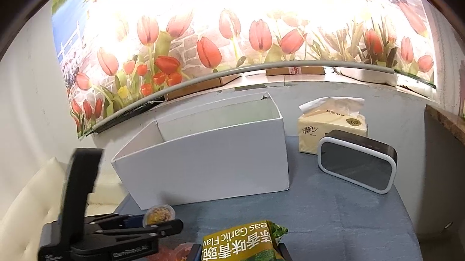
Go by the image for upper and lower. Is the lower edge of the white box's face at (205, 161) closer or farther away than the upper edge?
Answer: farther away
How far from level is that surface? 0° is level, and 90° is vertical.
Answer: 90°
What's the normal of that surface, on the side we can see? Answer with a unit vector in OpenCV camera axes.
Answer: (-0.06, 0.37, -0.93)
